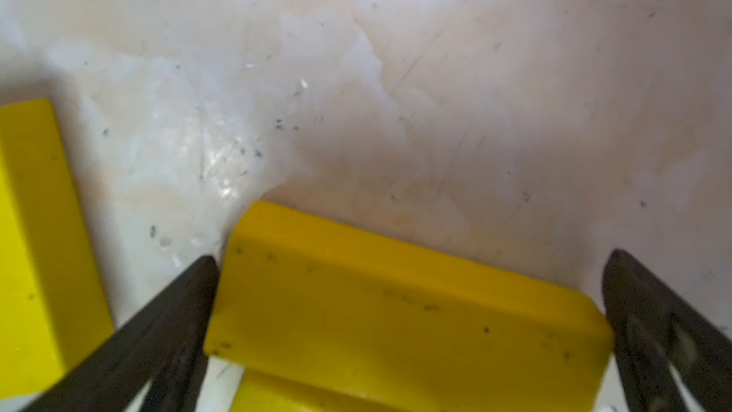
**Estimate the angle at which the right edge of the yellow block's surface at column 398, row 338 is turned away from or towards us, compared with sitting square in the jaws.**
away by 1°

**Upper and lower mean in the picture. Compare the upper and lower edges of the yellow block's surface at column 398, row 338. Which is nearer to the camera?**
upper

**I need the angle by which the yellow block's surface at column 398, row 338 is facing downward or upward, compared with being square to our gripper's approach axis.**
up by 28°

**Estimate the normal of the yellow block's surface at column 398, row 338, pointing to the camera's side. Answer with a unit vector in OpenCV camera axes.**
[-0.07, 0.29, -0.95]

